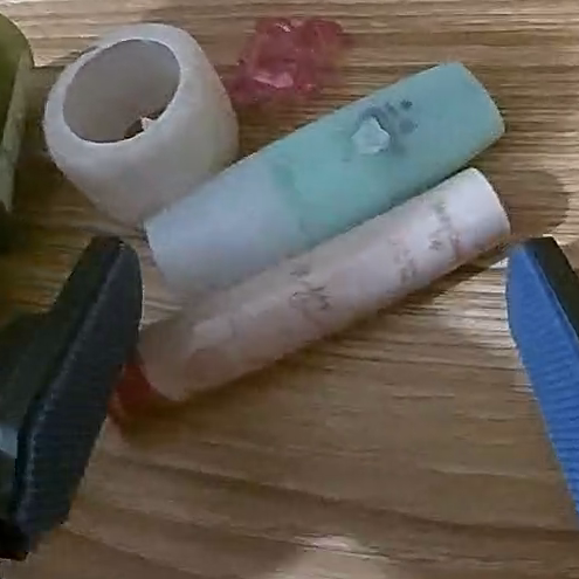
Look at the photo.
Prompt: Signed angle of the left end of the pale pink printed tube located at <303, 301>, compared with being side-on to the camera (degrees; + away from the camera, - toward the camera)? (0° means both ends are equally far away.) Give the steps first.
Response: Ends: left <102, 392>; right <499, 198>
Axis, right to left (right, down, forward): (-0.89, 0.44, 0.08)
Result: 4

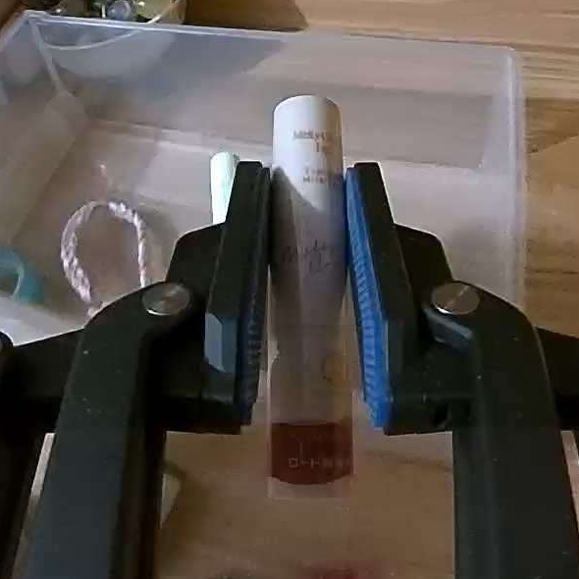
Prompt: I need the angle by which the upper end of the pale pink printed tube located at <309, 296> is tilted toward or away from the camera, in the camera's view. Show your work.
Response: Ends: upper <305, 95>; lower <312, 493>
Axis, lower to upper (right, down, forward): (0.00, -0.98, 0.21)
Result: Away by 13°

